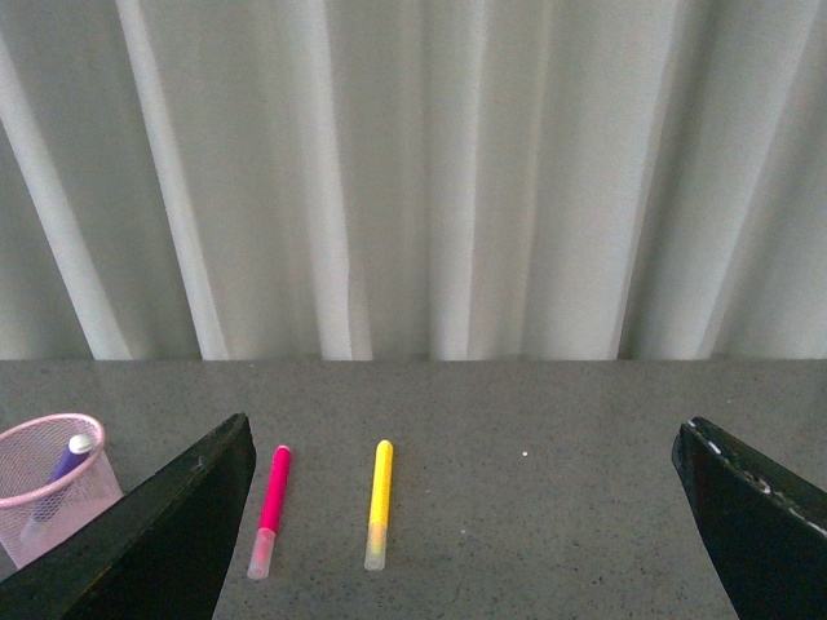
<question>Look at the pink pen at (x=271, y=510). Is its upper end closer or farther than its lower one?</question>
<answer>farther</answer>
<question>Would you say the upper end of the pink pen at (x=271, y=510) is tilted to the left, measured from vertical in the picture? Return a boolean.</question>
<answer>false</answer>
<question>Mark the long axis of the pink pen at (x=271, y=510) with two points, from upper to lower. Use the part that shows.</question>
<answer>(x=285, y=446) and (x=256, y=579)</answer>
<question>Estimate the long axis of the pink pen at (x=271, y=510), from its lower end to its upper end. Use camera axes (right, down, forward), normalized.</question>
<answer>x=-0.04, y=-0.52, z=0.85</answer>
